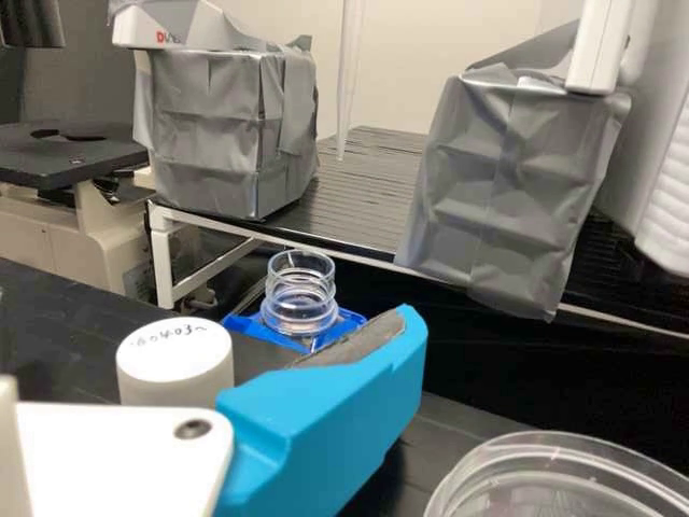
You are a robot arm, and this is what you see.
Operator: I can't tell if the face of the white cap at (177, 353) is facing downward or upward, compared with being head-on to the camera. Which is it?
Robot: Upward.
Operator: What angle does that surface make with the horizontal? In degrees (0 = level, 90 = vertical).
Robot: 87°.
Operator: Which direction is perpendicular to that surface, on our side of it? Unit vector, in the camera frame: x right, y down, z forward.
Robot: x=0.09, y=-0.91, z=-0.41
